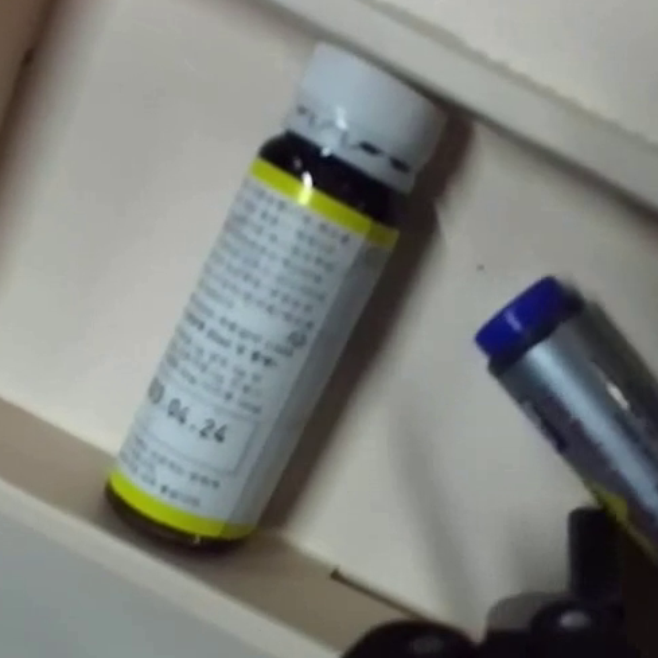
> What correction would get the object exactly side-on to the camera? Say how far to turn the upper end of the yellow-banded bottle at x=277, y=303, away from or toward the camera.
turn it 8 deg away from the camera
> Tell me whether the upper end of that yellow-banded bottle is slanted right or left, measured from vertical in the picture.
right
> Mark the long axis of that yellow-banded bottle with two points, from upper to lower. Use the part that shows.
x=386, y=70 and x=169, y=533
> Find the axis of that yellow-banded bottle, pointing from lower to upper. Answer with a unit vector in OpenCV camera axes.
[0.43, -0.89, -0.13]
